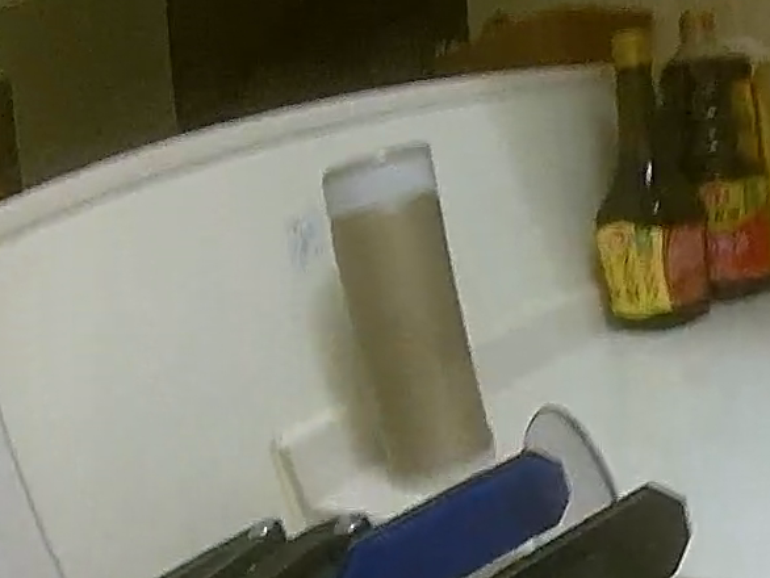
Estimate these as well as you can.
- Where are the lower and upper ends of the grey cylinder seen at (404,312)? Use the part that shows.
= (447,469) and (372,153)
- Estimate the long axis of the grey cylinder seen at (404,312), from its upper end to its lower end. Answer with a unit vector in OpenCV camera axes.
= (0.27, 0.96, 0.12)
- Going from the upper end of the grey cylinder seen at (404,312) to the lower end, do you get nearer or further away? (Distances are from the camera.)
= further away
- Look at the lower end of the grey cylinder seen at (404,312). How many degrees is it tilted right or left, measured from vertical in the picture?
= right by 13 degrees
